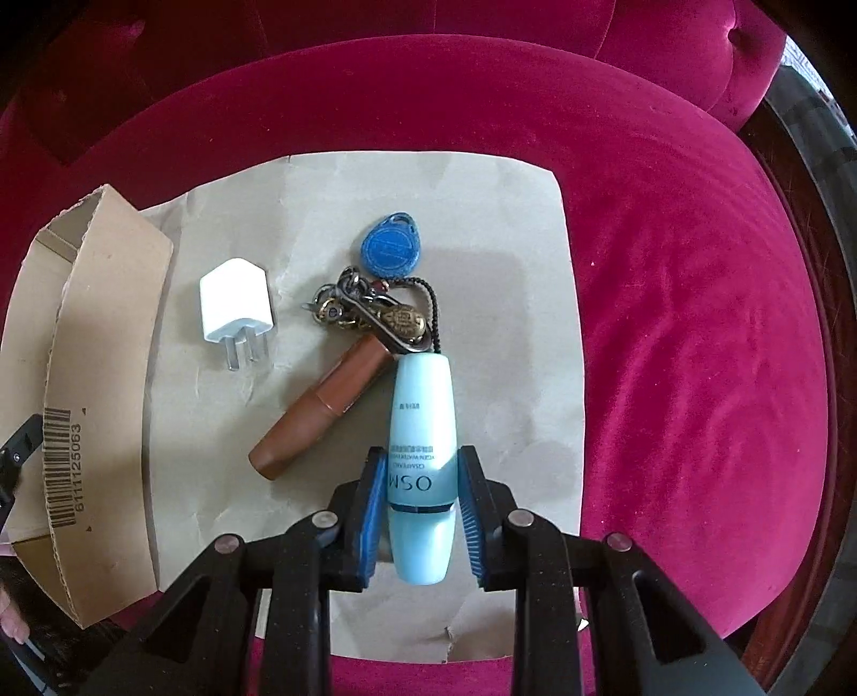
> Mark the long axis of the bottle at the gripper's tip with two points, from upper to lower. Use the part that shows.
(424, 353) and (423, 584)
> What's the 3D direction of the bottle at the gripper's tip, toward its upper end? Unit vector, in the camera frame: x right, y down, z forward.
[0.00, -0.97, 0.26]
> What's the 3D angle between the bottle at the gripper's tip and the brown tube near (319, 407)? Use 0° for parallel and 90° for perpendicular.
44 degrees
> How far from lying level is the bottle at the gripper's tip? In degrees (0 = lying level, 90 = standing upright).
5 degrees
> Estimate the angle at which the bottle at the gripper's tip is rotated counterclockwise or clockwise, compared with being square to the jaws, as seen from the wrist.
0 degrees
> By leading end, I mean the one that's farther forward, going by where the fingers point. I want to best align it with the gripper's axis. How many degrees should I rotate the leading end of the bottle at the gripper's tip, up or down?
Turn it 64 degrees down
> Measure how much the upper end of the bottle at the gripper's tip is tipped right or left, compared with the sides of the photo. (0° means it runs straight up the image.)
0 degrees
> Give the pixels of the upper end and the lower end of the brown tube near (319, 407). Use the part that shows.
(382, 344) and (258, 472)
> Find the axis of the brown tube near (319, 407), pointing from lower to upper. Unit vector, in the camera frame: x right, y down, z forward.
[0.69, -0.69, 0.21]
